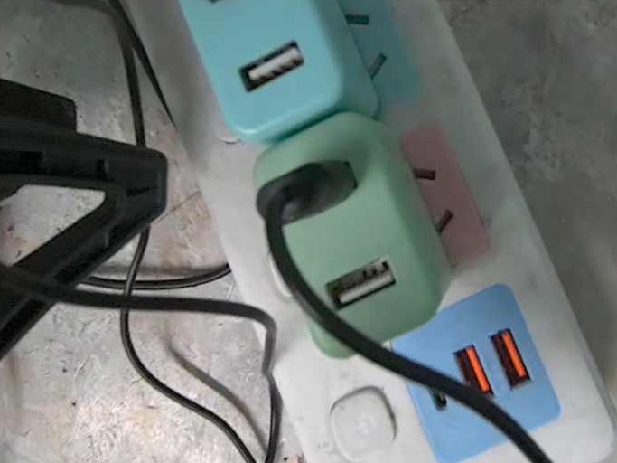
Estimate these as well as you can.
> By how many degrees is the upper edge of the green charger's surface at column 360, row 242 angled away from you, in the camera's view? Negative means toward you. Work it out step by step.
Normal (right, down, forward): [-0.20, 0.11, -0.97]
Result: -7
